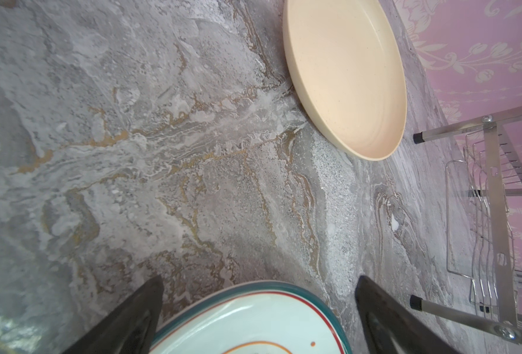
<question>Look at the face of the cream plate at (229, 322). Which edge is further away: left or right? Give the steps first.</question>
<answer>Normal (right, down, forward): [0.50, 0.33, -0.80]
Result: right</answer>
